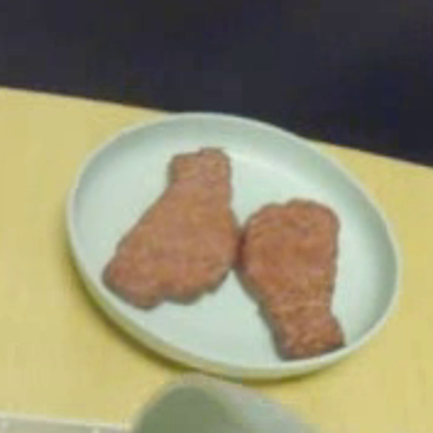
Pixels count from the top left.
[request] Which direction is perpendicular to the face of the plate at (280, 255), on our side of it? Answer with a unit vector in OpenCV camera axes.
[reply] x=0.21, y=-0.67, z=-0.72
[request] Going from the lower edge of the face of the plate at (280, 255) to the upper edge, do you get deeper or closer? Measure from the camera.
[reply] Deeper
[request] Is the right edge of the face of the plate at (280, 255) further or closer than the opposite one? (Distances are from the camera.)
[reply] Further
